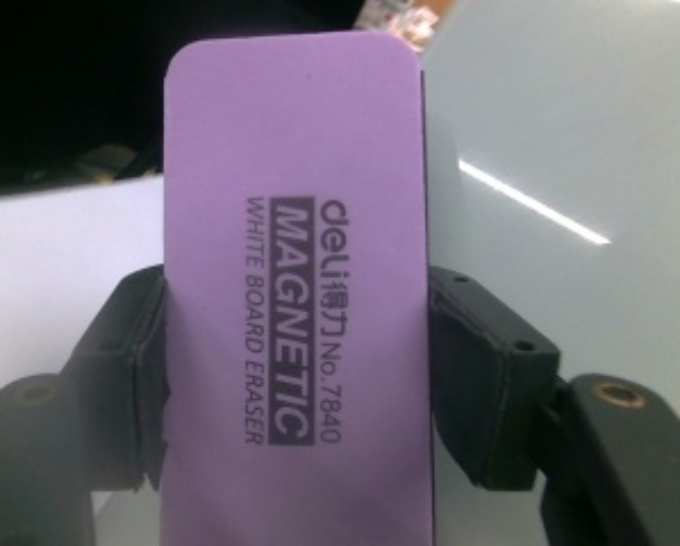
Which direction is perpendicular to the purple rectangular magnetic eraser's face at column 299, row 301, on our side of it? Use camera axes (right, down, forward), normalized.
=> [0.07, -0.02, -1.00]
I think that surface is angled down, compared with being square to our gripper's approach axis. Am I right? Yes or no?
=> no
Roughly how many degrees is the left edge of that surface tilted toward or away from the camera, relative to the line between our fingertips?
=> 7 degrees away
